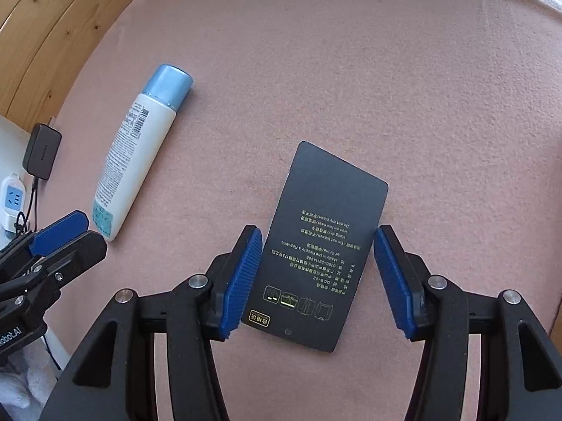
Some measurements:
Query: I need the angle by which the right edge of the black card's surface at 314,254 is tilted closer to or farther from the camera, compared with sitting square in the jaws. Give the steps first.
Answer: Normal (right, down, forward): [0.00, 0.00, -1.00]
Line between the fingertips: [0.99, 0.01, -0.13]
Result: 7 degrees farther
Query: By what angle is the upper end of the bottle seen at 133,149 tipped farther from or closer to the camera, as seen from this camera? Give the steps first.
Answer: Ends: upper 179,67; lower 100,238
Axis, lower to upper (right, down, forward): [0.43, -0.90, -0.05]
Result: 6 degrees closer
